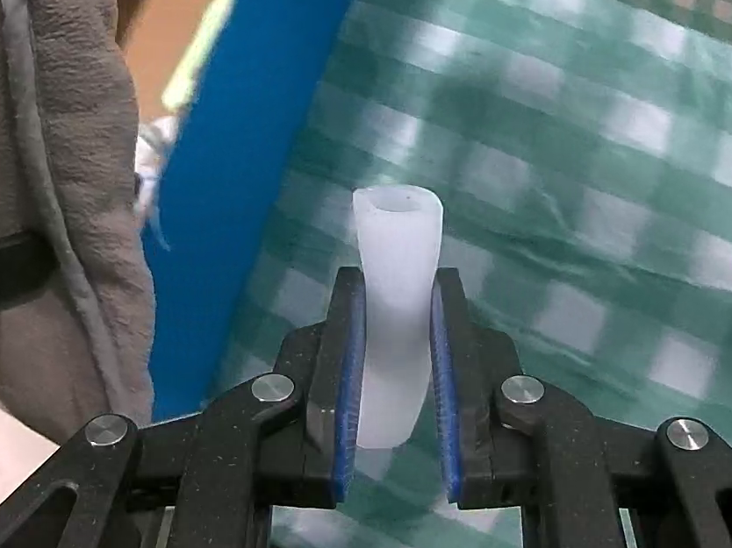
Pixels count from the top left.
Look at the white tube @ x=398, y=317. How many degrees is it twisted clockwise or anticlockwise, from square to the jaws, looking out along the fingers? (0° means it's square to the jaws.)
2 degrees clockwise.
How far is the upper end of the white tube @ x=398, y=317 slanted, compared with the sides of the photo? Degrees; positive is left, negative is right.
-3
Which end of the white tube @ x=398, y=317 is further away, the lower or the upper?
Lower.
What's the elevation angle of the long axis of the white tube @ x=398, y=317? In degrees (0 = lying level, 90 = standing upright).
29 degrees.
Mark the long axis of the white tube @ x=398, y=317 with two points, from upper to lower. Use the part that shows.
x=404, y=185 and x=391, y=449
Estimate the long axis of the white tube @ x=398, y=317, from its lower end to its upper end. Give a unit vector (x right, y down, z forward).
(0.02, -0.88, -0.48)
